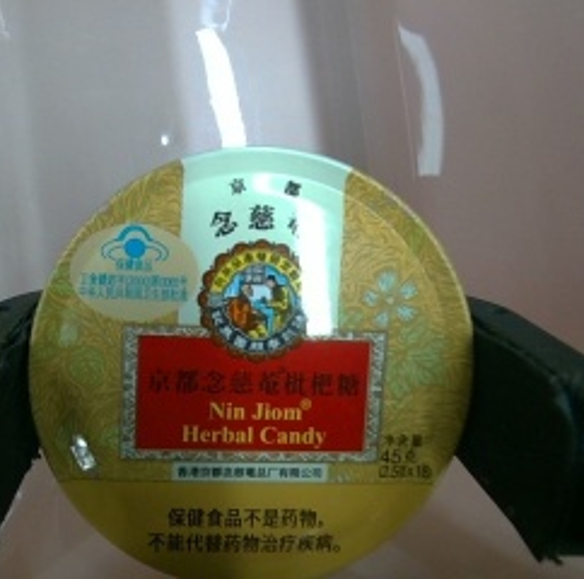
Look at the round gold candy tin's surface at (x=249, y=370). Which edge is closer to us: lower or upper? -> Upper.
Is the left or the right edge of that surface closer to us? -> Left.
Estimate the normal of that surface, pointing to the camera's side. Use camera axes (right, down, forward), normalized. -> [0.22, 0.08, -0.97]
